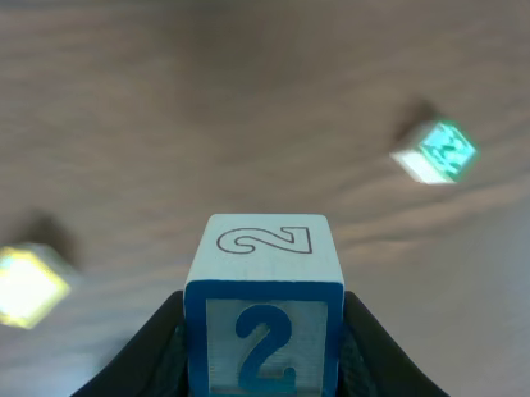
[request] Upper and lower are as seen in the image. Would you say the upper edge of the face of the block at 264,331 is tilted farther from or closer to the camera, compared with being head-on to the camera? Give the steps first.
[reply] Normal (right, down, forward): (0.01, 0.32, -0.95)
Result: closer
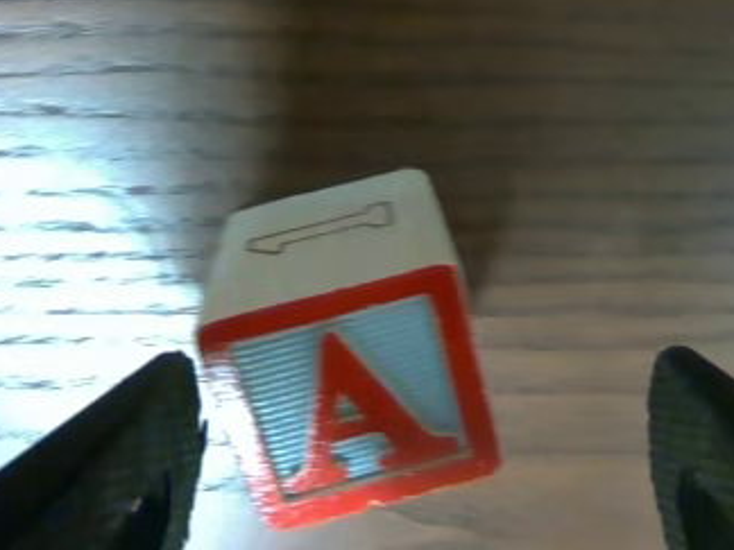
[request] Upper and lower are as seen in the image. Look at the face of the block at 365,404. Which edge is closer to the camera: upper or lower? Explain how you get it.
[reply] Normal (right, down, forward): (0.05, 0.46, -0.89)
Result: upper
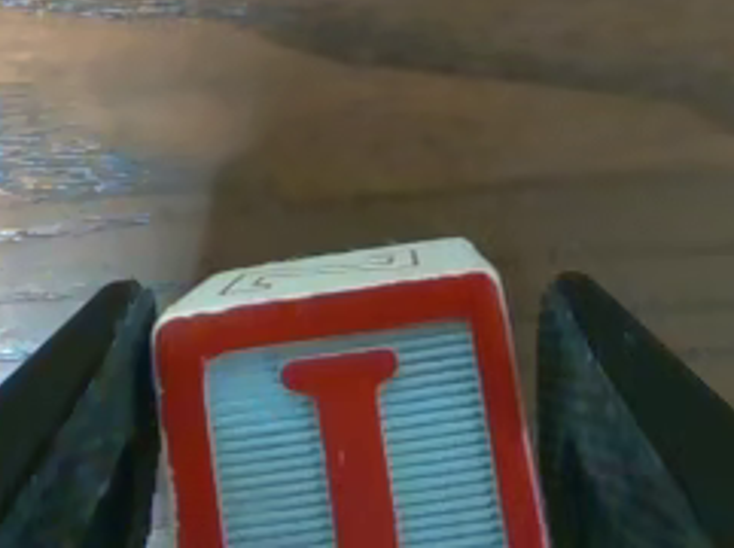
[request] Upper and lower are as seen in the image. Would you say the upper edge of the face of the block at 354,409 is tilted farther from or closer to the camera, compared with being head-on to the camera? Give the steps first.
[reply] Normal (right, down, forward): (-0.01, 0.12, -0.99)
Result: closer
